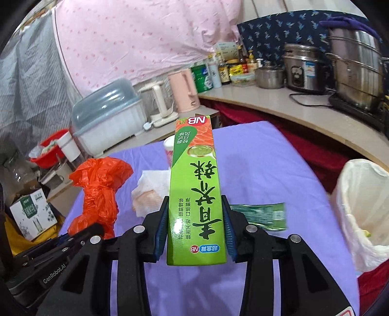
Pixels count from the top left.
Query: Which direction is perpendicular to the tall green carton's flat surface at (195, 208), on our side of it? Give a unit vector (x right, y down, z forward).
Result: [-0.11, -0.59, -0.80]
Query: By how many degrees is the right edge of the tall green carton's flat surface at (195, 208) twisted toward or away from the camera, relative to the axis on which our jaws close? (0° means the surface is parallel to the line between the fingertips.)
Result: Toward the camera by 6°.
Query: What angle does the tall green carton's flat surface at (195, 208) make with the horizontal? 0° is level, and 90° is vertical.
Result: 19°.
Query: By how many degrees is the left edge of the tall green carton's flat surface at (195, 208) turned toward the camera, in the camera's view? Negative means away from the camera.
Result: -6
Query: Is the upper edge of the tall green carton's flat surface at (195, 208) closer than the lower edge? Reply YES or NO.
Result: NO
